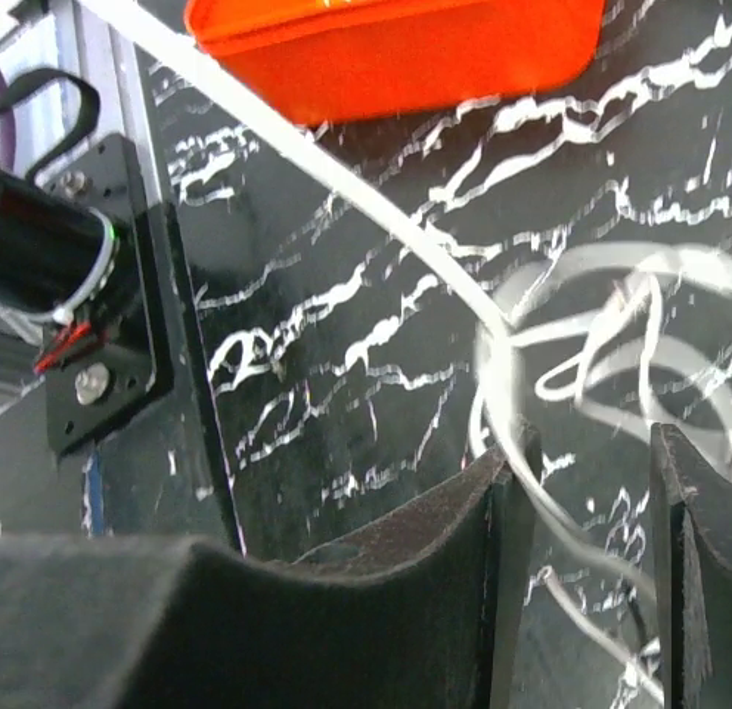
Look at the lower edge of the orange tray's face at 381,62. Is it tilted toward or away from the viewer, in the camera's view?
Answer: away from the viewer
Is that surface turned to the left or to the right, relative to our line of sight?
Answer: to the left
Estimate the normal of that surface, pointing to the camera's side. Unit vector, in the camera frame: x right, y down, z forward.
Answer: [-0.25, 0.93, -0.26]
